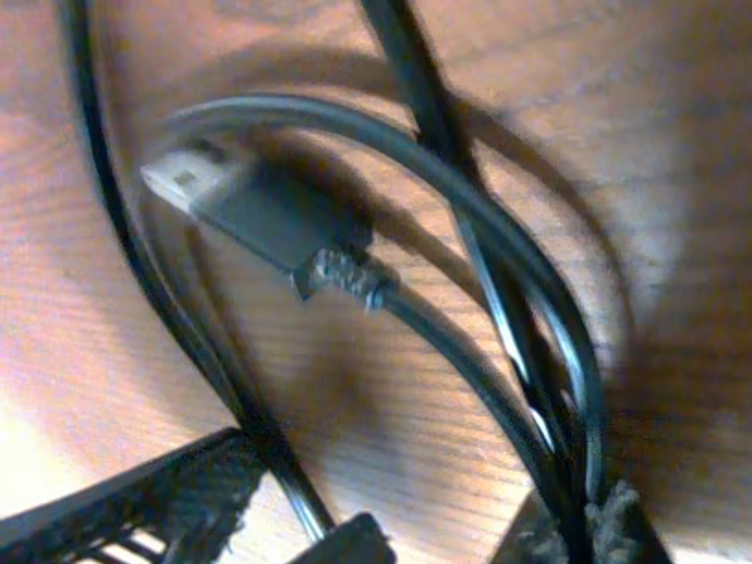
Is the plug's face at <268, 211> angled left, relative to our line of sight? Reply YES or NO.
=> YES
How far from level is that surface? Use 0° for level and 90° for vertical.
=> 64 deg
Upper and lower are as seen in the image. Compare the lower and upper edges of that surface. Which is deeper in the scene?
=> the upper edge
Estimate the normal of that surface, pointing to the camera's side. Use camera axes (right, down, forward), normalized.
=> (-0.25, -0.50, -0.82)
